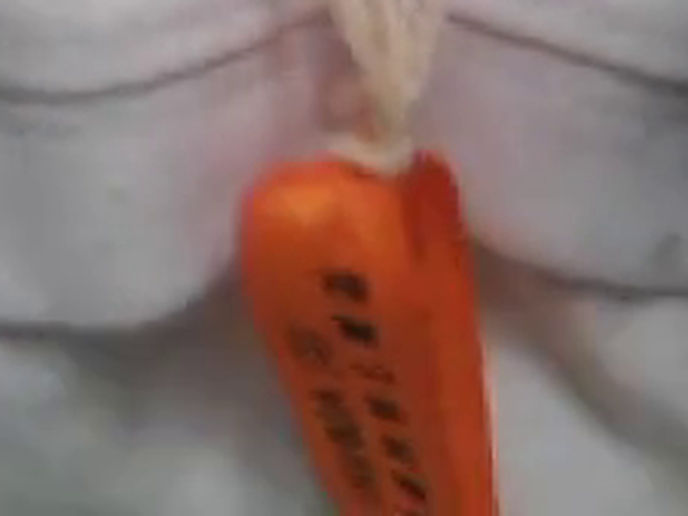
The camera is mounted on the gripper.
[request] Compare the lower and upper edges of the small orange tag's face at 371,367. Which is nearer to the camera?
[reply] the upper edge
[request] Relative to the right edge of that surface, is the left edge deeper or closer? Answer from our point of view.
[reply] deeper
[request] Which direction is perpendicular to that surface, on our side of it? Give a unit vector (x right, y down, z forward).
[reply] (-0.23, 0.68, -0.69)
